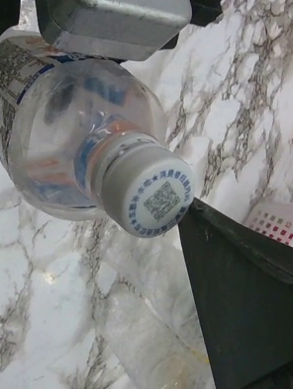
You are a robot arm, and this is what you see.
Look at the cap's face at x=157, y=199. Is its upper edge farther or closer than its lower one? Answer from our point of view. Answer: closer
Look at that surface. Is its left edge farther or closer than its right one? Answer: closer
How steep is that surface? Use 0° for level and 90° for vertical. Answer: 12°
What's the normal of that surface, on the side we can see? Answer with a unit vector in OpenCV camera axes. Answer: [0.54, 0.47, -0.70]
